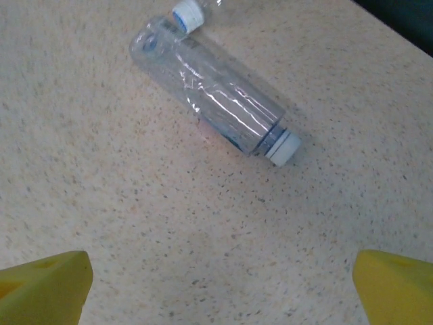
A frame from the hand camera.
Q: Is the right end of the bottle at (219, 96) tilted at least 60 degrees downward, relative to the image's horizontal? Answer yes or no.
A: No.
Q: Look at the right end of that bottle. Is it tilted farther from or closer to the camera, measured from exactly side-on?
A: Closer.
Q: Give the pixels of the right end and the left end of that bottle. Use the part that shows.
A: (291, 156) and (138, 30)
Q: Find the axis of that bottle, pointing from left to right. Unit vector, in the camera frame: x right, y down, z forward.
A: x=0.75, y=0.65, z=-0.12
